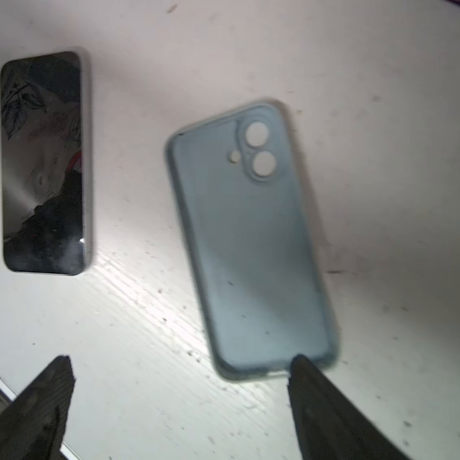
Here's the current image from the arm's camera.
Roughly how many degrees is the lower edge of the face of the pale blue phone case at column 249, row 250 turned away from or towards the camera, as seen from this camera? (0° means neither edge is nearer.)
away from the camera by 7°
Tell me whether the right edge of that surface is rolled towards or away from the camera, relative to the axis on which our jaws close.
towards the camera
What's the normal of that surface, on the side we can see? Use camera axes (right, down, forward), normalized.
(-0.05, 0.06, -1.00)
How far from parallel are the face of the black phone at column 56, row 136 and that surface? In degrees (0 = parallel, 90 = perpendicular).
2°
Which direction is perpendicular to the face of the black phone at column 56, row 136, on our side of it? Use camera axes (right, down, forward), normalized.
(-0.04, 0.09, -1.00)
